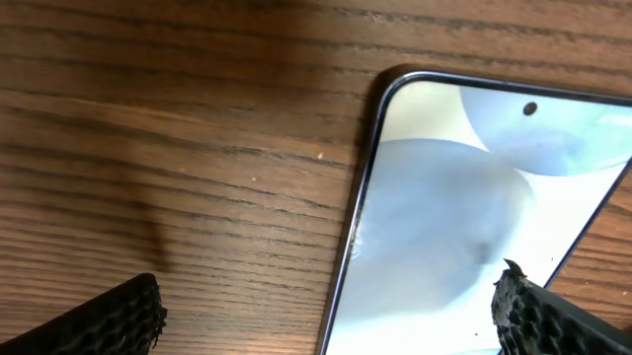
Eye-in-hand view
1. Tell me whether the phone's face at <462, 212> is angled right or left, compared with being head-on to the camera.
right
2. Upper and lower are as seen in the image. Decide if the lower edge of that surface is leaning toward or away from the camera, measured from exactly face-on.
away
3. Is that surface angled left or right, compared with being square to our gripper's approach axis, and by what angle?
5 deg right
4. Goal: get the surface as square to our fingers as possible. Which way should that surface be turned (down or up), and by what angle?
turn it 3 deg up
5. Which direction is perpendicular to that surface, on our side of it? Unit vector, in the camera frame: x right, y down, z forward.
[0.08, 0.48, -0.87]
